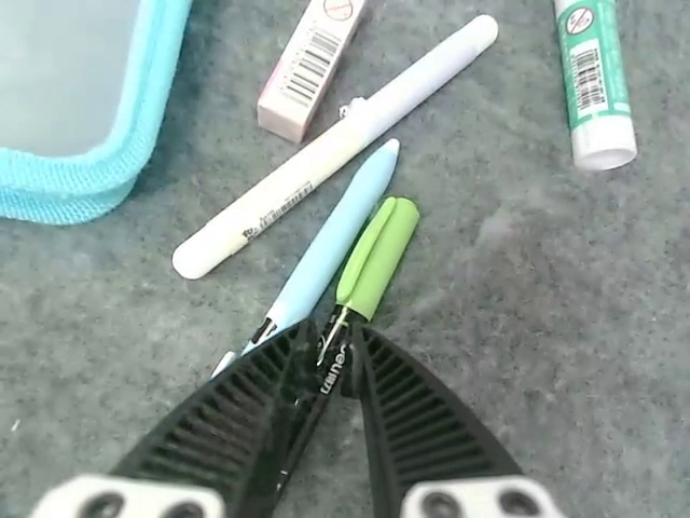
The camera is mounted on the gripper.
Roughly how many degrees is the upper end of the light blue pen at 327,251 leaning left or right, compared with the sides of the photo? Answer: 33° right
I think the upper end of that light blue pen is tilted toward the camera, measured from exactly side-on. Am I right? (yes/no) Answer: No
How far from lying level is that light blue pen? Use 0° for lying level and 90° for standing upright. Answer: 3°
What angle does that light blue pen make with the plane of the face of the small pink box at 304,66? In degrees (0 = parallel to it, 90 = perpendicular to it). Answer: 2°
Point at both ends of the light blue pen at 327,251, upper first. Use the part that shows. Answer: 399,141 and 256,361
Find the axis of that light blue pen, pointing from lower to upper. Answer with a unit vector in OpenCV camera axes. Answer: (0.51, -0.80, 0.32)
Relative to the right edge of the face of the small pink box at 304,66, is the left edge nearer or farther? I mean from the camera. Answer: Nearer
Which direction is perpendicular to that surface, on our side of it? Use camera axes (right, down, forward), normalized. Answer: (0.43, -0.04, -0.90)
